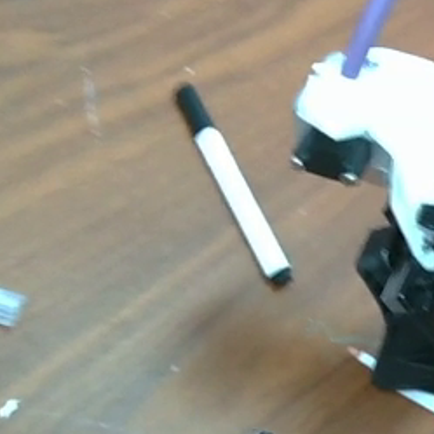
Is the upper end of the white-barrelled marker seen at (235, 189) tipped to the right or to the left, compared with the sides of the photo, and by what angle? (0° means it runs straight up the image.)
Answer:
left by 28 degrees
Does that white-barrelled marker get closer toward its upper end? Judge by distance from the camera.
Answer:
no
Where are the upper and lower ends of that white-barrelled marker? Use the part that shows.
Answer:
(180, 85) and (285, 283)
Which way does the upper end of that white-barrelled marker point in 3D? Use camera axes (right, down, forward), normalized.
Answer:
[-0.40, -0.84, 0.37]
